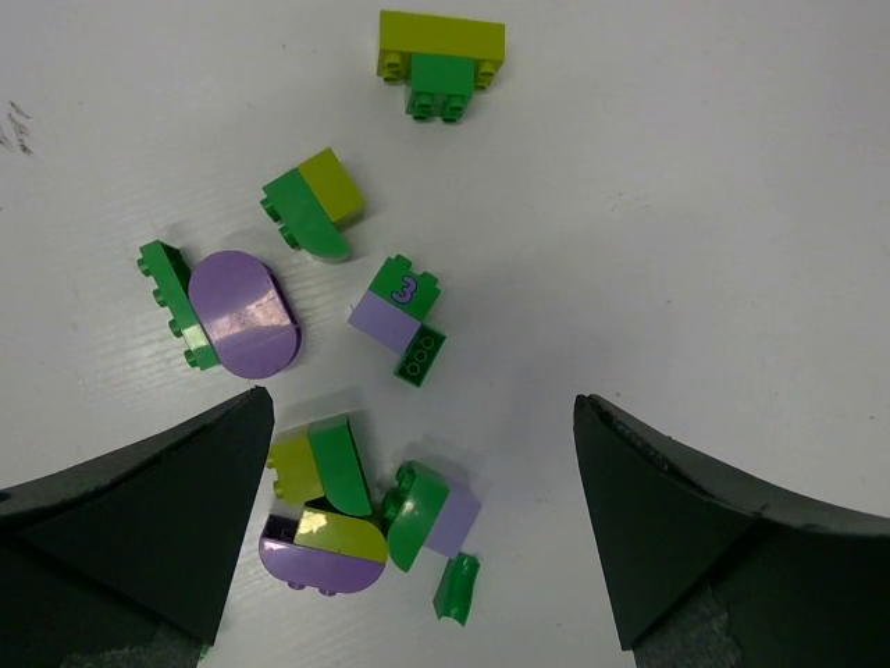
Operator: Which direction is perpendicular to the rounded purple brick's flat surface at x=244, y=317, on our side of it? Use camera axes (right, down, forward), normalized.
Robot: [0.18, 0.03, -0.98]
